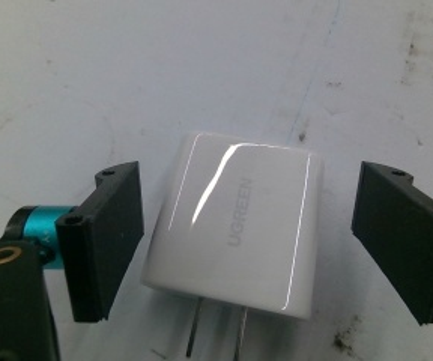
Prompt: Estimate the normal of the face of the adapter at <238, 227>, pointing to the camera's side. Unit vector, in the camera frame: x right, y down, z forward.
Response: x=0.00, y=-0.41, z=-0.91

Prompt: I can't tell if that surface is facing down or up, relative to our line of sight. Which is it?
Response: up

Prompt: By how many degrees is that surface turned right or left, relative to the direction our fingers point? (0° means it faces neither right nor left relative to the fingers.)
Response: 0 degrees

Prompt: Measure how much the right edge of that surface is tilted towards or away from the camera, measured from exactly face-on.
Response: away by 3 degrees

